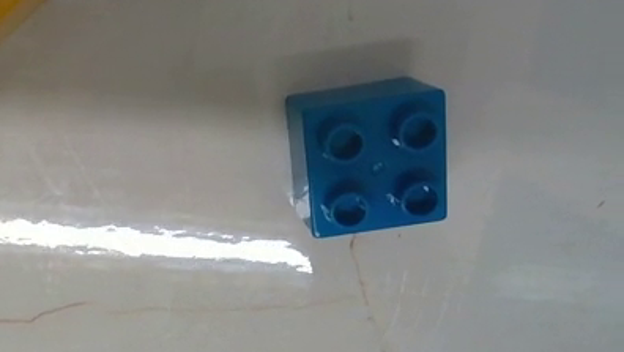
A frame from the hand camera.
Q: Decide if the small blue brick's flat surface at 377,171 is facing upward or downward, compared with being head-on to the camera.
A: downward
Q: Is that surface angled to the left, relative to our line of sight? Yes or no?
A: no
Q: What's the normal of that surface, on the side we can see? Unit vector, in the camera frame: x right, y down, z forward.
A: [0.19, 0.24, -0.95]
